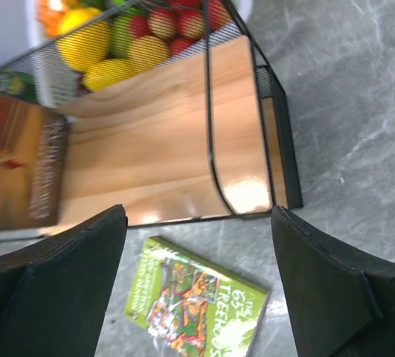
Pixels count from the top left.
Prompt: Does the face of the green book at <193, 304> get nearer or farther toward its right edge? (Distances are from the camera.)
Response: nearer

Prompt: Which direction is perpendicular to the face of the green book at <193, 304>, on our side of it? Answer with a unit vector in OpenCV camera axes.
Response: (-0.45, -0.09, -0.89)

